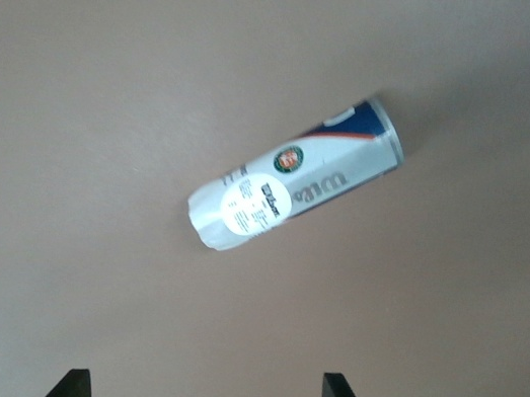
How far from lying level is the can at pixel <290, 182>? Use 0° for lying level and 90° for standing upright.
0 deg

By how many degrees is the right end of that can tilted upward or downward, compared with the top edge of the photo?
29 deg upward

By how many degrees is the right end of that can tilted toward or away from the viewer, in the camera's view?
5 deg toward the viewer

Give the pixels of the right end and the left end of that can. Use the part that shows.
<394, 125> and <196, 233>

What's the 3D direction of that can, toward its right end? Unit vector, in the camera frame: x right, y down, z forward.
x=0.87, y=-0.47, z=-0.15

